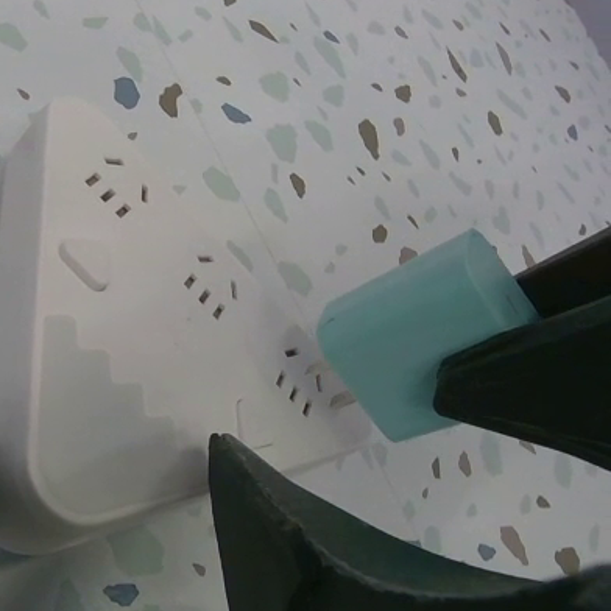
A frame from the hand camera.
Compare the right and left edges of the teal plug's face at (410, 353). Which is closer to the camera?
right
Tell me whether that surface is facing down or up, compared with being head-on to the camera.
down
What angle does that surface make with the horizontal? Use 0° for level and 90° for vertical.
77 degrees
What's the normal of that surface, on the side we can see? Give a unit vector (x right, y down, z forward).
[-0.27, 0.41, -0.87]
